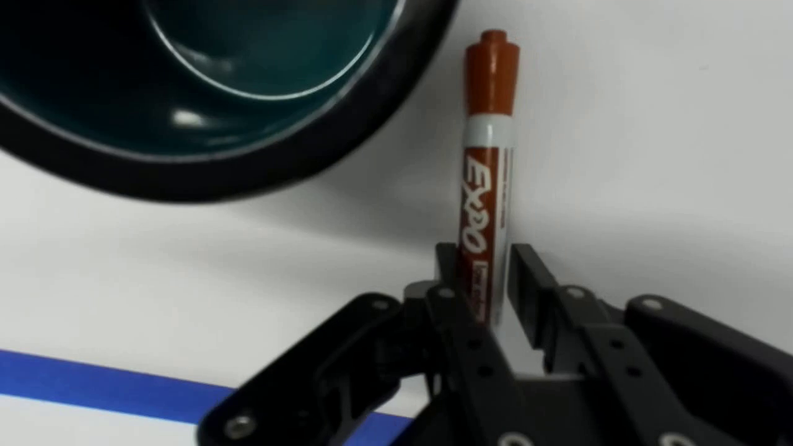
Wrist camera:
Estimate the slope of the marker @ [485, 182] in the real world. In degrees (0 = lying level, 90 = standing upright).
12 deg

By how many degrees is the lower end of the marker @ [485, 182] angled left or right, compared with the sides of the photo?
left by 3 deg

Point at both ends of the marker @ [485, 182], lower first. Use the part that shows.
[477, 325] and [495, 29]

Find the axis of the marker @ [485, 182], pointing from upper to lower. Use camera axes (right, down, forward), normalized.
x=-0.04, y=0.99, z=0.12

